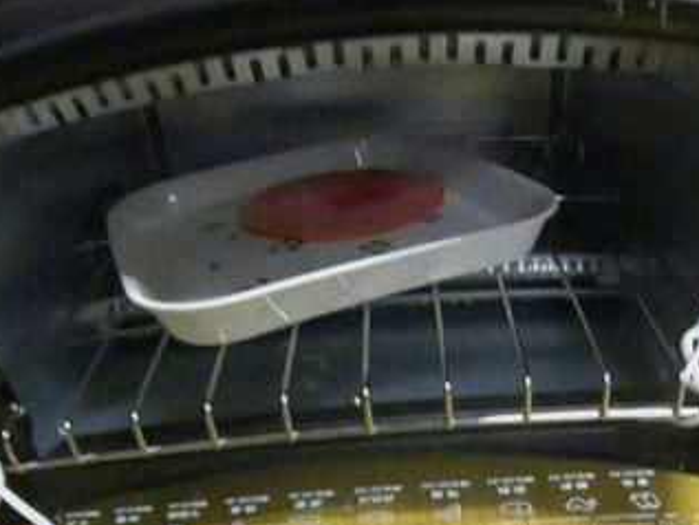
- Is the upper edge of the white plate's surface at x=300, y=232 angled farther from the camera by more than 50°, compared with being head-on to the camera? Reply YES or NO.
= YES
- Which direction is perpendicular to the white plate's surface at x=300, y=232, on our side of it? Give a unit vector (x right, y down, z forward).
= [-0.10, -0.85, -0.52]
